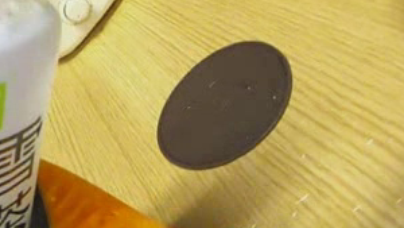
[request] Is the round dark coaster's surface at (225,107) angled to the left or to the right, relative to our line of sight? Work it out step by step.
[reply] Normal (right, down, forward): [-0.52, -0.47, -0.72]
Result: Left.
